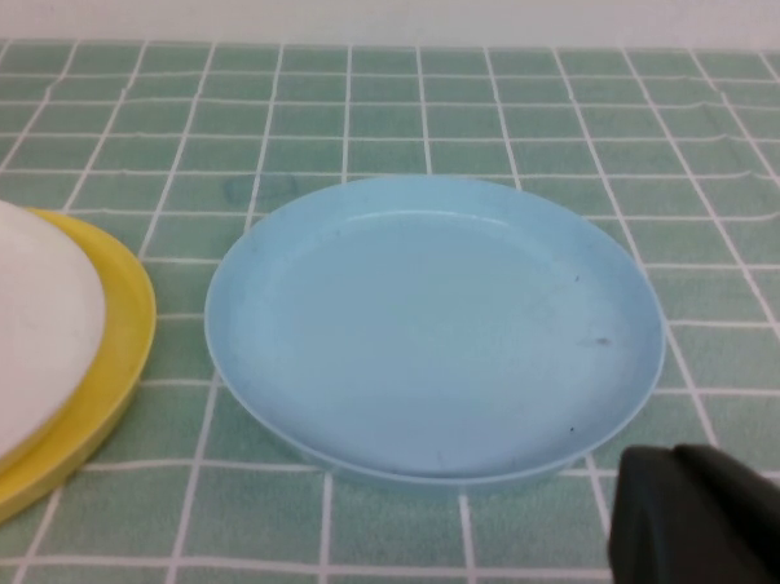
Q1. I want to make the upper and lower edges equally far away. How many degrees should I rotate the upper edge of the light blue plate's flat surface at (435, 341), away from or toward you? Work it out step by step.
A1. Normal (right, down, forward): [0.04, -0.72, -0.69]
Result: Turn it toward me by 43°

